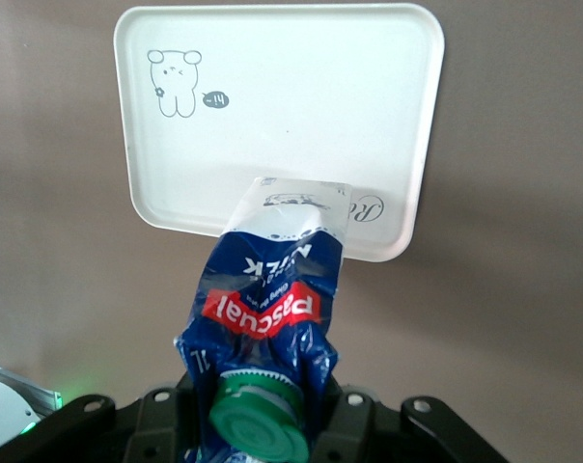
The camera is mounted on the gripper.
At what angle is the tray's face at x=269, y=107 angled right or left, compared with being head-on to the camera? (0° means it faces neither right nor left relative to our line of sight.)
20° left
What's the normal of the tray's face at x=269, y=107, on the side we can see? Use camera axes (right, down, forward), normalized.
x=-0.28, y=0.33, z=-0.90
